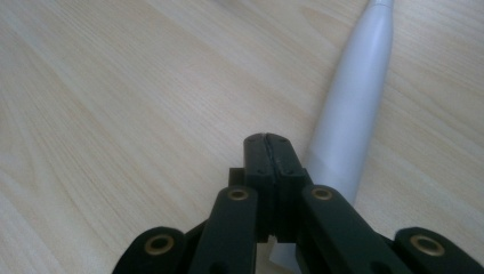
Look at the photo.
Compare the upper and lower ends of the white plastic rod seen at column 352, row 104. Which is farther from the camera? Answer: the upper end
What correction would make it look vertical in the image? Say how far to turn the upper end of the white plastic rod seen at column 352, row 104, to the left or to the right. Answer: turn it to the left by 17°
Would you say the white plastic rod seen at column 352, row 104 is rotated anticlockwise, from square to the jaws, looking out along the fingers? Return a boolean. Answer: false
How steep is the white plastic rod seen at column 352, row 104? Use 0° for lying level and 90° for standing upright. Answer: 1°
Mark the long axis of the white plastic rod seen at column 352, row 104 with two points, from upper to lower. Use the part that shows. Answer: column 383, row 0 and column 325, row 193
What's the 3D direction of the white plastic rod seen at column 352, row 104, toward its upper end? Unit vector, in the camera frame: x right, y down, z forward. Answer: (0.40, -0.85, 0.35)
